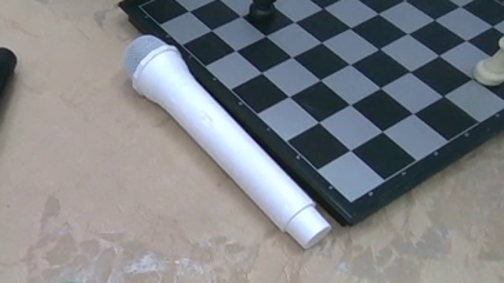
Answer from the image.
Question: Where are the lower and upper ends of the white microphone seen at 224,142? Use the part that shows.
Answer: 320,240 and 129,45

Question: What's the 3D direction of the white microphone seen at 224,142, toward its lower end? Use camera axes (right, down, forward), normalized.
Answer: (0.66, 0.66, -0.36)

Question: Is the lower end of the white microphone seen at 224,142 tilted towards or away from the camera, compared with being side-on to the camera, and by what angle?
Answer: towards the camera by 24 degrees

